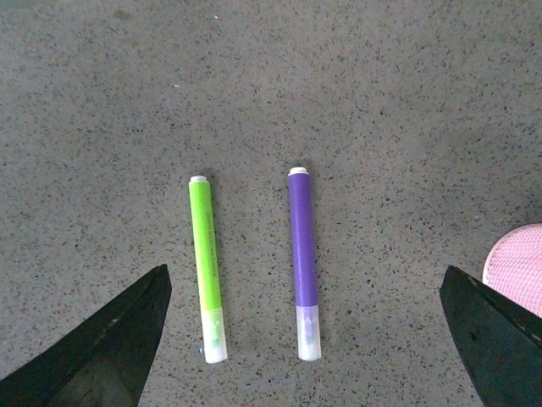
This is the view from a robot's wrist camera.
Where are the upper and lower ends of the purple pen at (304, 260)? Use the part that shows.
(298, 167) and (311, 360)
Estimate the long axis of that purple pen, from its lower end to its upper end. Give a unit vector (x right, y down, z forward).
[-0.05, -0.99, 0.15]
